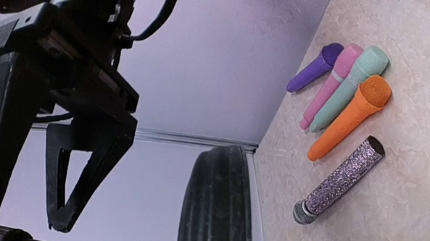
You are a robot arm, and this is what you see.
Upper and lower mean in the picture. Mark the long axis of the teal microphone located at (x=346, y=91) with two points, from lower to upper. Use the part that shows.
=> (x=311, y=131) and (x=380, y=49)
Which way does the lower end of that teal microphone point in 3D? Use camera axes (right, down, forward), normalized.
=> [-0.12, 0.53, 0.84]
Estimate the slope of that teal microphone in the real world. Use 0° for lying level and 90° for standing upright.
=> 6°.
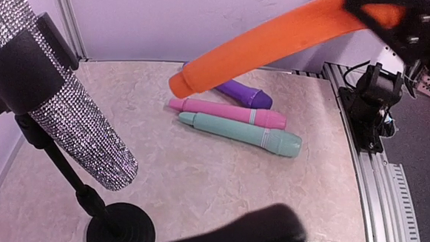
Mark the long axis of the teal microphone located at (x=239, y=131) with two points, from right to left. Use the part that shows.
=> (x=300, y=149) and (x=179, y=115)
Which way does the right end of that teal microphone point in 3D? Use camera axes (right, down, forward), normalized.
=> [0.94, 0.24, -0.25]
